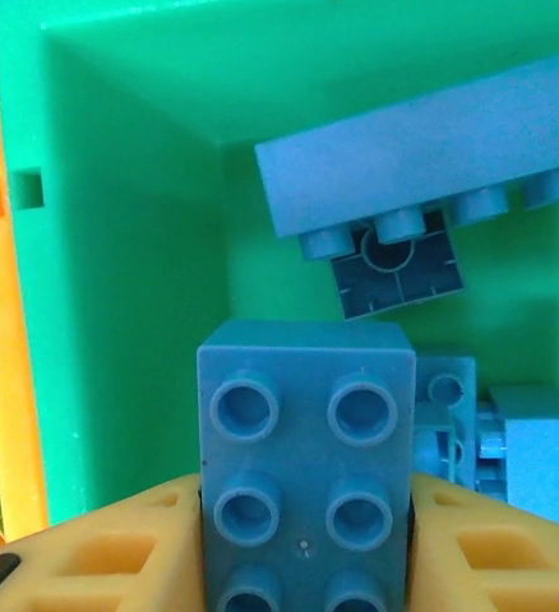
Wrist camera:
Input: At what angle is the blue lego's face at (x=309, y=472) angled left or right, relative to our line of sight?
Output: left by 2 degrees
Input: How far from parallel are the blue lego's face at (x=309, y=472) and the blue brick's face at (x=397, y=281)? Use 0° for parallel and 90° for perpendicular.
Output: 6 degrees
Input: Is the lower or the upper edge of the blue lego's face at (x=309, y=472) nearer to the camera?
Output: the upper edge
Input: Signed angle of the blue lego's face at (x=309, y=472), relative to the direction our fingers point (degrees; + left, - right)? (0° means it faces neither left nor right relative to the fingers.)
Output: 2
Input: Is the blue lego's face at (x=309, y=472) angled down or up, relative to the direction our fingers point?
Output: up
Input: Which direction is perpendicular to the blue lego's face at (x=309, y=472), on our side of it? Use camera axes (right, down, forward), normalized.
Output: (-0.08, 0.09, -0.99)
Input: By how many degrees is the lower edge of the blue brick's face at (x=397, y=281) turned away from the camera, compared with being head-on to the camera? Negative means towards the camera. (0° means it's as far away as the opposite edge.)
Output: 5
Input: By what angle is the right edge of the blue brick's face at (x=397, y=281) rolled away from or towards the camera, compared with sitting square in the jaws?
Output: towards the camera by 8 degrees
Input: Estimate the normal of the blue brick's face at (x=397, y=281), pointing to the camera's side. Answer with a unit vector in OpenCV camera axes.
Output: (-0.18, 0.14, -0.97)
